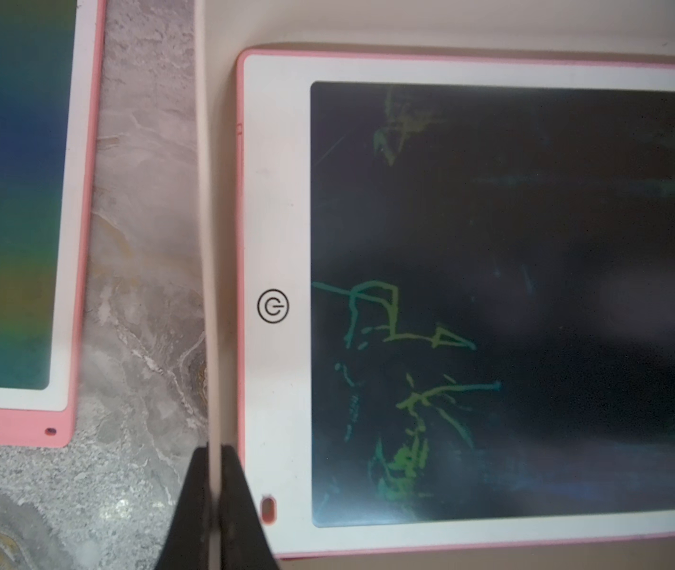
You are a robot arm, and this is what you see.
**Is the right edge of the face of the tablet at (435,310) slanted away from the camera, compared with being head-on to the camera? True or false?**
True

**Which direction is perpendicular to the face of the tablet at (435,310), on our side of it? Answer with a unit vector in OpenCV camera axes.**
[0.39, 0.00, -0.92]

